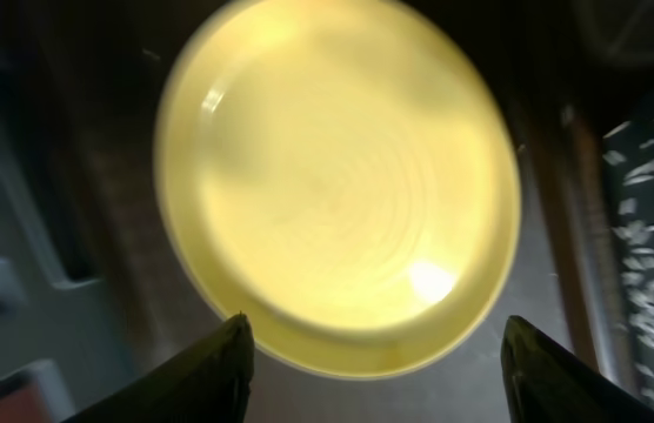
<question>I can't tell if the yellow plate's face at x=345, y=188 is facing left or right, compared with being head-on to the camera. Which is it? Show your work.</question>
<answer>Normal (right, down, forward): x=-0.46, y=0.25, z=-0.85
Result: Left</answer>
